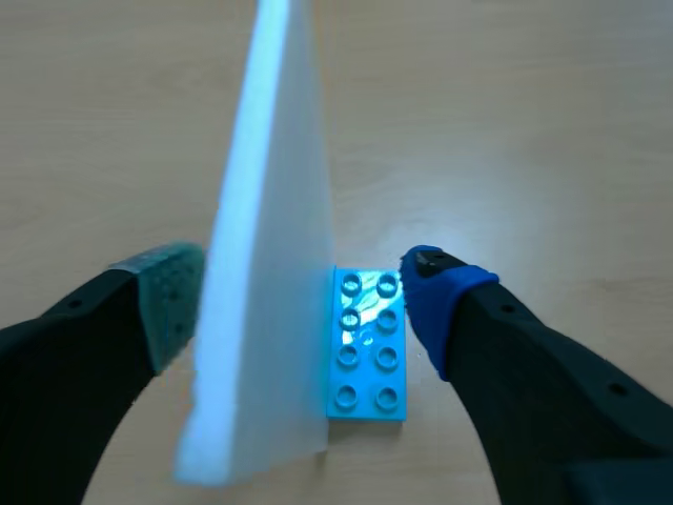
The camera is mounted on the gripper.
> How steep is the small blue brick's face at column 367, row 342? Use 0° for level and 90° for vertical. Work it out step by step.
Normal (right, down, forward): x=0.01, y=-0.36, z=-0.93
Up: x=-0.07, y=-0.45, z=-0.89
Result: 7 deg
